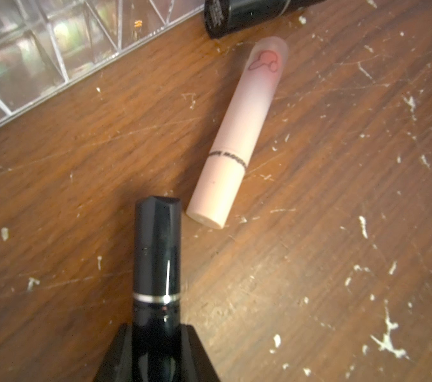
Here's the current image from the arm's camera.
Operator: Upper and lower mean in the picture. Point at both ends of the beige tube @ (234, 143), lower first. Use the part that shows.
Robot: (203, 224) and (277, 37)
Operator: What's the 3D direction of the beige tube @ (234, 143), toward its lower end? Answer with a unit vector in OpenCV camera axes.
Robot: x=-0.36, y=0.88, z=-0.31
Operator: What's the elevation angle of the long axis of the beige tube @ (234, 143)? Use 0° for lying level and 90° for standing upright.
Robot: 1 degree
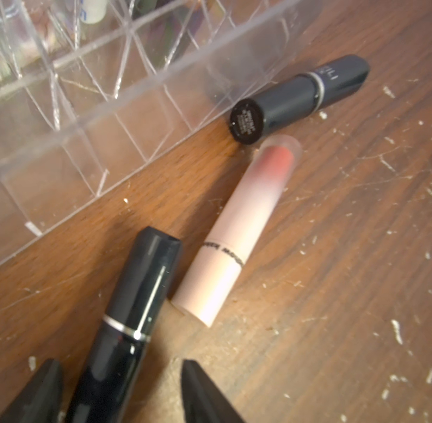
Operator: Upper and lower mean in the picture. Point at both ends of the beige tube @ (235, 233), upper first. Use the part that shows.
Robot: (288, 136) and (190, 317)
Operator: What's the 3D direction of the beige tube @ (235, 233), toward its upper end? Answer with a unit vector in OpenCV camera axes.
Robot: x=0.43, y=-0.76, z=0.49
